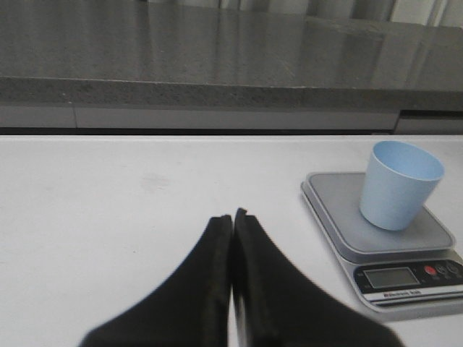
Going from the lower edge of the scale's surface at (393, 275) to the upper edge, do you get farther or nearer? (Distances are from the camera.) farther
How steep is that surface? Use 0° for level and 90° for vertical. 6 degrees
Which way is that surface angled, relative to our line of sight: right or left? right
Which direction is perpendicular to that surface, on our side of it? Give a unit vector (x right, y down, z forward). [0.14, -0.74, -0.66]
